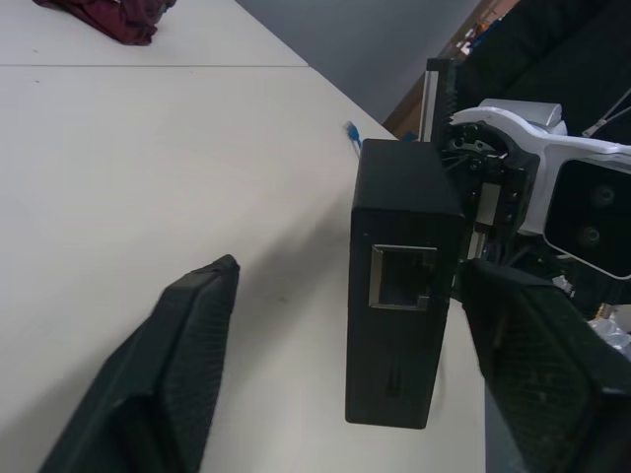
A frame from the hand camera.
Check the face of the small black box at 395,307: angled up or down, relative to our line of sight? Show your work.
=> Normal (right, down, forward): [-0.30, 0.34, -0.89]
Result: Down.
